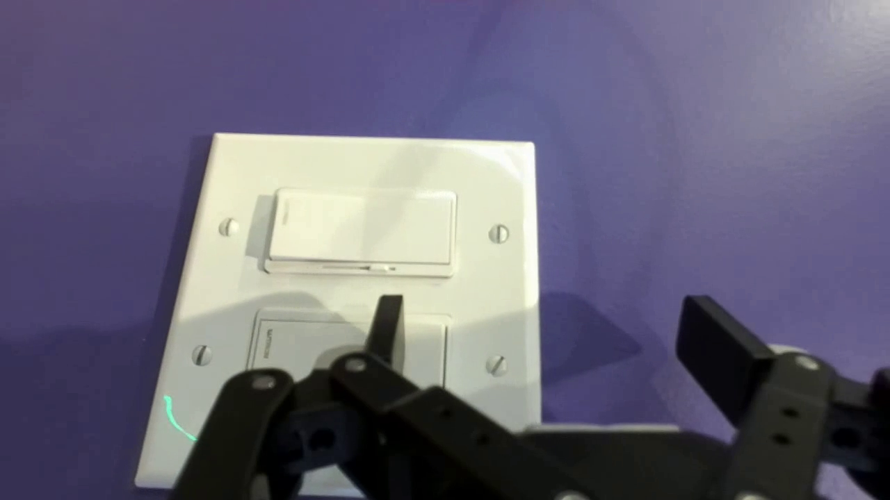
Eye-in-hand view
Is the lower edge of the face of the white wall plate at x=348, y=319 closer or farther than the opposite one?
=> closer
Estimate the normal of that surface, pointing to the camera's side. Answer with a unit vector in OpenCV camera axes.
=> [-0.04, -0.35, -0.94]
